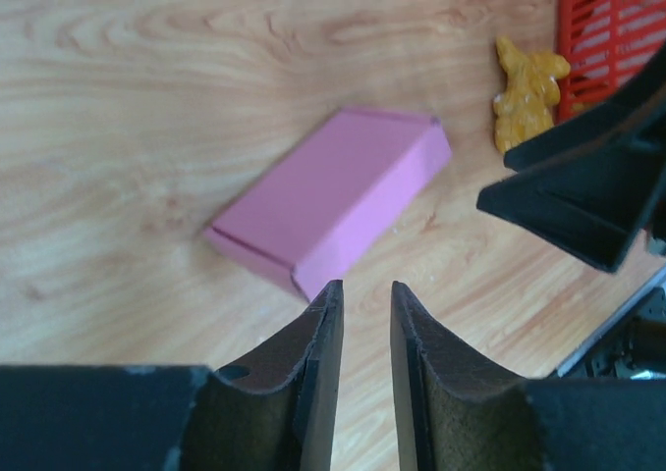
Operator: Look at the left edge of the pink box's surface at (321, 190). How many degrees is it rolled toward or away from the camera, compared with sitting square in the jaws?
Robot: away from the camera by 20 degrees
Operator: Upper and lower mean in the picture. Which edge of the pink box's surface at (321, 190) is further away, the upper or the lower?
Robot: the upper edge
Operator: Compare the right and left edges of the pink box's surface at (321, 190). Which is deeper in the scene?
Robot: the left edge
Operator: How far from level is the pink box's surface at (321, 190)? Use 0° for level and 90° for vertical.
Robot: 69 degrees
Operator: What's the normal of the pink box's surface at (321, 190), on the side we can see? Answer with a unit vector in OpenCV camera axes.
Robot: (-0.38, -0.69, -0.61)
